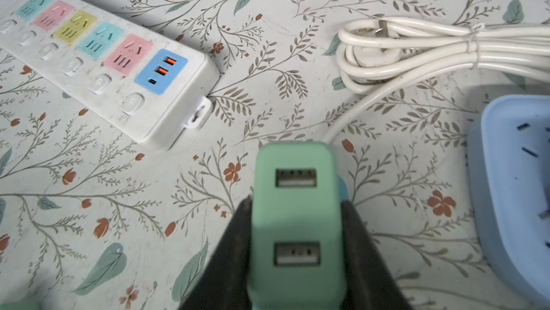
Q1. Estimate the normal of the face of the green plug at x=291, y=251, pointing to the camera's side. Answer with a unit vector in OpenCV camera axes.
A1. x=-0.10, y=-0.25, z=-0.96

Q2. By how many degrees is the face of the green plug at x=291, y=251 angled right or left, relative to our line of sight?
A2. Left by 2°.

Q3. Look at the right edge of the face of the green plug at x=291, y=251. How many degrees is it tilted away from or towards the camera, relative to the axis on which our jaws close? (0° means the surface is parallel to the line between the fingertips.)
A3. Towards by 2°.

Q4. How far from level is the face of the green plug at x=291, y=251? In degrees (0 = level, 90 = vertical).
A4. 9°.

